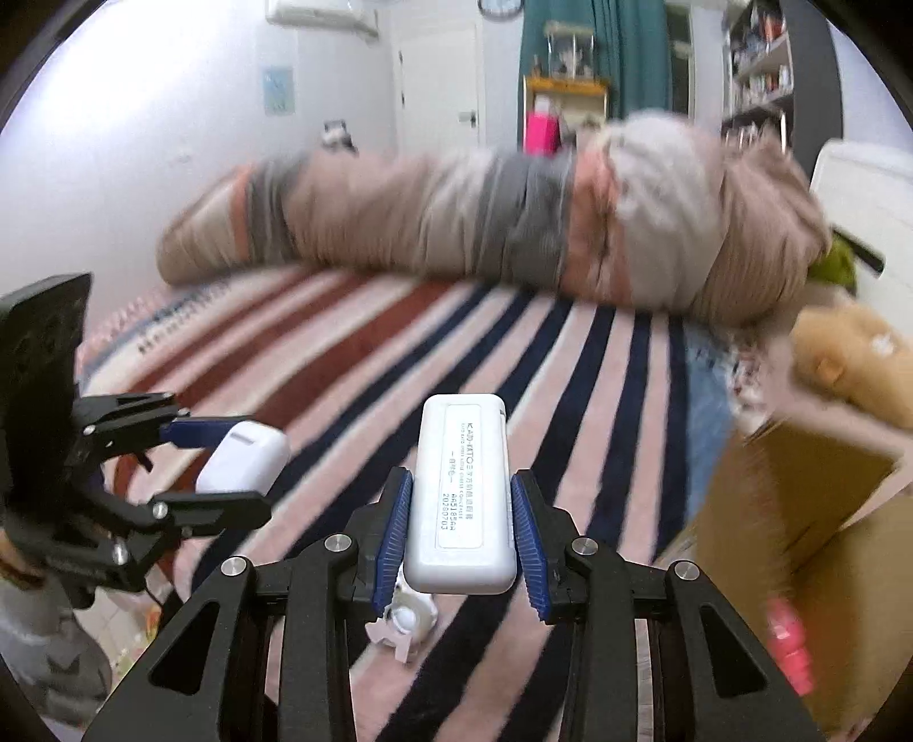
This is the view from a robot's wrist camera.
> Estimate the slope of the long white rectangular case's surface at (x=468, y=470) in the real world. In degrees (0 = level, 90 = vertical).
2°
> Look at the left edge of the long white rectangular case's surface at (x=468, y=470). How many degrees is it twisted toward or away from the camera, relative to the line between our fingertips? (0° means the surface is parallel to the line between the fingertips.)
1° away
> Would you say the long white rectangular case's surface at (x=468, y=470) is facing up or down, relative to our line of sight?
Up
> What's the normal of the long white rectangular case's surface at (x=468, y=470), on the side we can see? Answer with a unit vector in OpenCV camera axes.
x=-0.01, y=-0.77, z=-0.64
